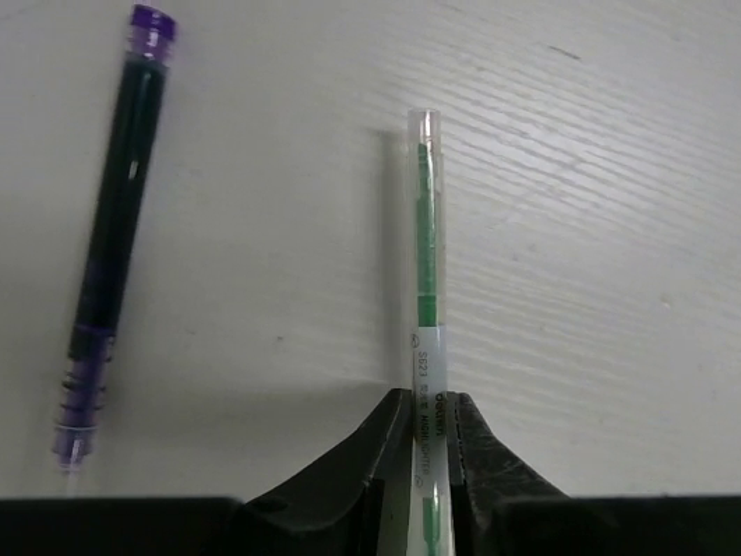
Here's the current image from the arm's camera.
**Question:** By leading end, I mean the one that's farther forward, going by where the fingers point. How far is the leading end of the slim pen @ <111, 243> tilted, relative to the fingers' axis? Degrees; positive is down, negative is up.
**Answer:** -46

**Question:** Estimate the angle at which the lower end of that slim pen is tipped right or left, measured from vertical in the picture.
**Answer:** 11 degrees left

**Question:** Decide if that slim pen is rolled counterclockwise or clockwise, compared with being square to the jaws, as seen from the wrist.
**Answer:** clockwise

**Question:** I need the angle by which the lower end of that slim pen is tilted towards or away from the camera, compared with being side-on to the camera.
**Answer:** 5 degrees away from the camera

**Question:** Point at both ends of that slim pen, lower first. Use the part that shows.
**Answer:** <68, 468> and <155, 10>

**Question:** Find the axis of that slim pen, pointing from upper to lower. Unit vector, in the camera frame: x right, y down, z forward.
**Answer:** x=-0.25, y=0.97, z=0.04

